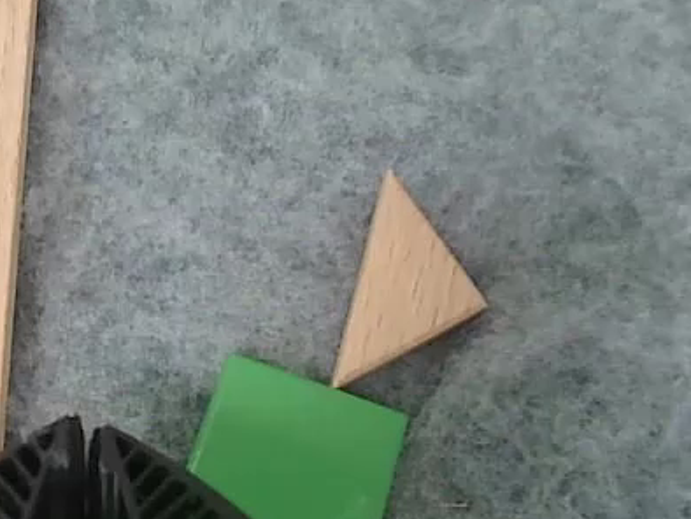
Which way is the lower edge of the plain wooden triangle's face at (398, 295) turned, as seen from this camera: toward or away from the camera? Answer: Toward.
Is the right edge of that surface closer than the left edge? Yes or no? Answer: No.
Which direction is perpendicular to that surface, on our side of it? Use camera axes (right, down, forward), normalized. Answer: x=0.23, y=-0.35, z=-0.91
